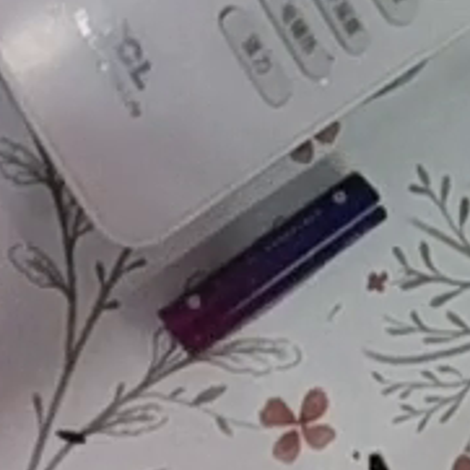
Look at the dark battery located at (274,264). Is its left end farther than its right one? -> nope
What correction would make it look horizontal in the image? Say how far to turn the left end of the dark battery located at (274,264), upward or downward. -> turn it 37 degrees up
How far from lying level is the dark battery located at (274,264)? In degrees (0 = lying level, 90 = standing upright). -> 3 degrees
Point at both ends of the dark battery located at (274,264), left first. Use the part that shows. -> (174,341) and (374,188)
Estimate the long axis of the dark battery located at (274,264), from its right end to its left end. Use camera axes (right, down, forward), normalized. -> (-0.80, 0.59, -0.16)
